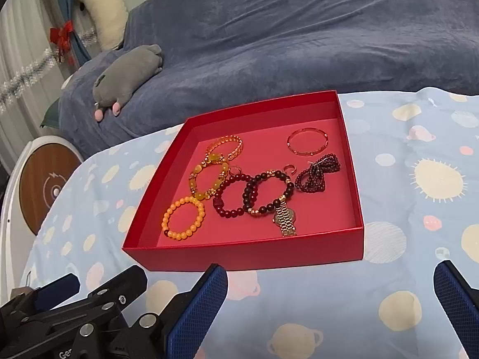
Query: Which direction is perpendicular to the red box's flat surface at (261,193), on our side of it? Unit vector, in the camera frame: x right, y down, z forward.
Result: x=-0.34, y=-0.70, z=-0.63
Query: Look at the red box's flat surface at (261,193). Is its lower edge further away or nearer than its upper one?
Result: nearer
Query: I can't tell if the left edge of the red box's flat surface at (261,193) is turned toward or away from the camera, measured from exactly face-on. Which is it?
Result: away from the camera
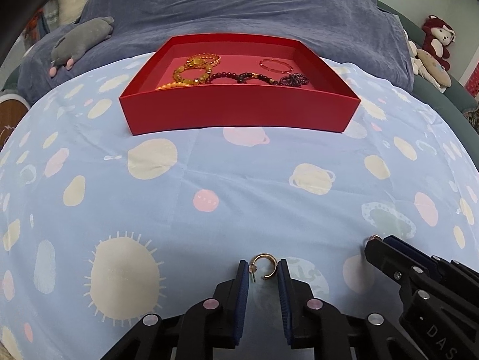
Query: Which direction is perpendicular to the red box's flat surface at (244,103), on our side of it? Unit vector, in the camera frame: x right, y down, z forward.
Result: x=0.09, y=0.81, z=-0.58
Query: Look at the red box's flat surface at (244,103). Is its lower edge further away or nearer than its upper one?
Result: further away
